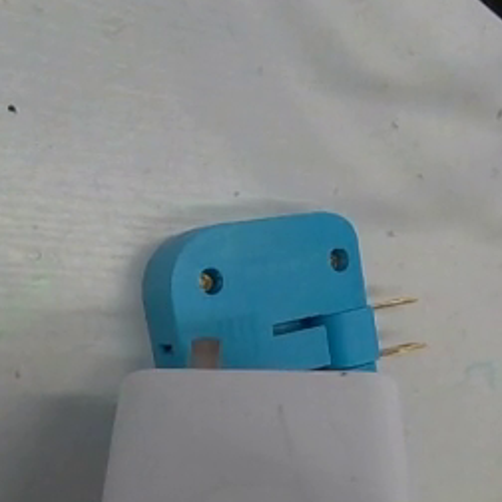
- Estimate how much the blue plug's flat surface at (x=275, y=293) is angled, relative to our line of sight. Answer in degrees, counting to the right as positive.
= 32
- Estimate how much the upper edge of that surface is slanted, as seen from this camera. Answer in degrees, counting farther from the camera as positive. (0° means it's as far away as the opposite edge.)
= 4
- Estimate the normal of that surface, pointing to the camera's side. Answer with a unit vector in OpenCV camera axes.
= (0.51, -0.10, -0.86)
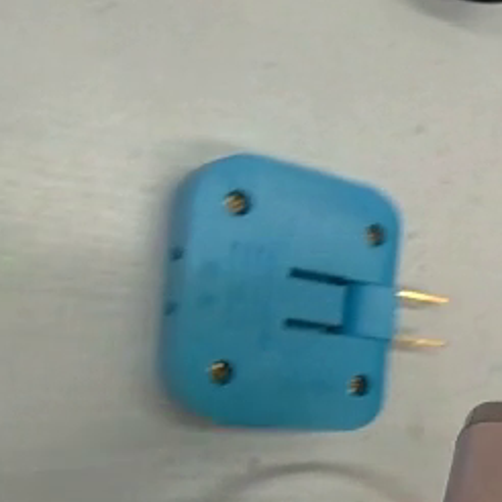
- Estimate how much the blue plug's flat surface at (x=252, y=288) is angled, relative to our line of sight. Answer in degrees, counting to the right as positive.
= 21
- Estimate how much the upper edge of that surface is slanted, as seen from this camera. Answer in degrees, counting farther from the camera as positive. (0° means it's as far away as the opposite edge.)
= 1
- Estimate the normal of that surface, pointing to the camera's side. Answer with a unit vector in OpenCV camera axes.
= (0.37, -0.06, -0.93)
